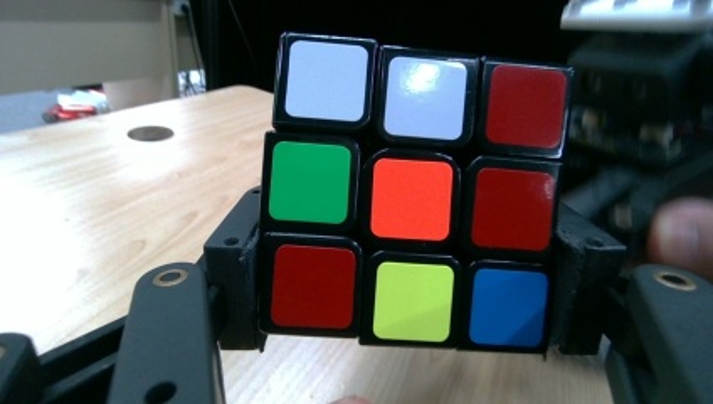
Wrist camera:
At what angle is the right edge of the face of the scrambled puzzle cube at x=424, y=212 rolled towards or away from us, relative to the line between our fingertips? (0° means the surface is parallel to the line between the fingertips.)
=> 0 deg
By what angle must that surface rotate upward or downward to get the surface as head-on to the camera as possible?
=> Turn it up by 5 deg
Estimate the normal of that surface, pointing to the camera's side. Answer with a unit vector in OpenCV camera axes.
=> [0.00, 0.05, -1.00]
